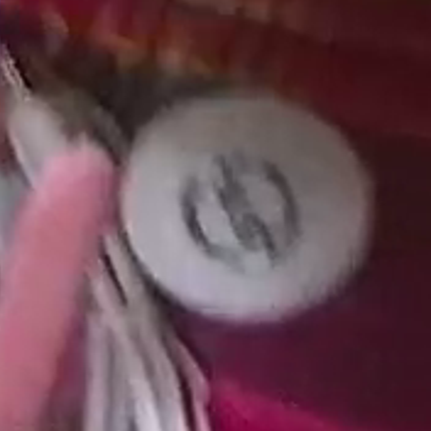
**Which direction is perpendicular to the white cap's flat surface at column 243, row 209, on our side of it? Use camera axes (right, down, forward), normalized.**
[-0.21, -0.06, -0.98]

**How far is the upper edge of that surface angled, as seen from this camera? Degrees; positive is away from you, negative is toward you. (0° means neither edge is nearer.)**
4

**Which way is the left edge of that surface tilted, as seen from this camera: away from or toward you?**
Away.

